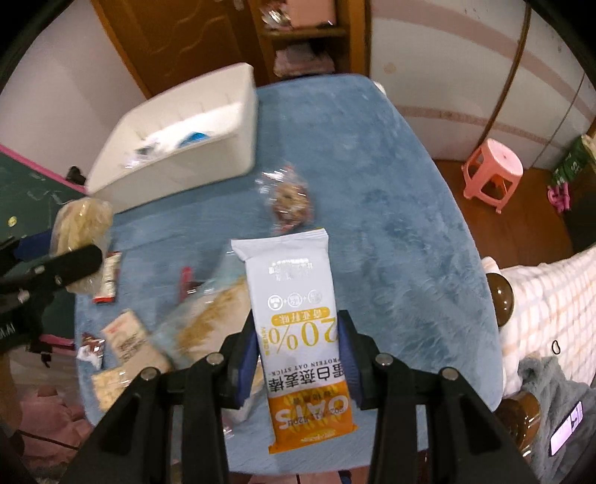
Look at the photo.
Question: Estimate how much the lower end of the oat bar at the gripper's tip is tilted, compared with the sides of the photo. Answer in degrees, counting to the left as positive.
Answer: -7

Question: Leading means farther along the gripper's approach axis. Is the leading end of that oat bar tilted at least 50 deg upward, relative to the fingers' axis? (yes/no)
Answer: yes

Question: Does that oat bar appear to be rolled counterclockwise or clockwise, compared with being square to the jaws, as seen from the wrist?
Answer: CCW

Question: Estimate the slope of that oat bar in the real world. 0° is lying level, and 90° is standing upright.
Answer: 6 deg

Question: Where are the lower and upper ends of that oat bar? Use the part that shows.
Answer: (314, 450) and (285, 232)

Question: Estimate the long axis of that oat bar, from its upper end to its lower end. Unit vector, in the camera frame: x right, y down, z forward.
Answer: x=0.12, y=0.94, z=-0.31

